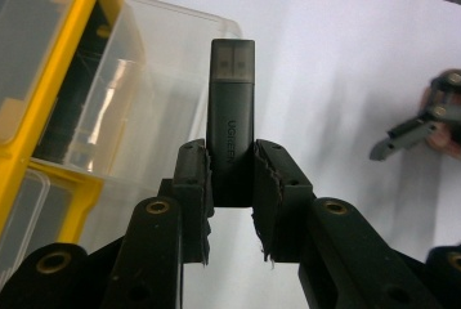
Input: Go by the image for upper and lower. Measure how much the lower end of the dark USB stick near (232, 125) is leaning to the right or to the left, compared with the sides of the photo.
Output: 1 deg left
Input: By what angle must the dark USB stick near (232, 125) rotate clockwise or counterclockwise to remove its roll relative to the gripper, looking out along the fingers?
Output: 0 deg
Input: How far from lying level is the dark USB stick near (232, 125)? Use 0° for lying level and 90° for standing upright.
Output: 17 deg
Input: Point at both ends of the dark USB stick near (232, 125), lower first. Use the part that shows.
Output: (231, 207) and (233, 40)
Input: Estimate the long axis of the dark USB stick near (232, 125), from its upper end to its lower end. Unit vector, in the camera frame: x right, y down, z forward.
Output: (-0.01, 1.00, 0.06)
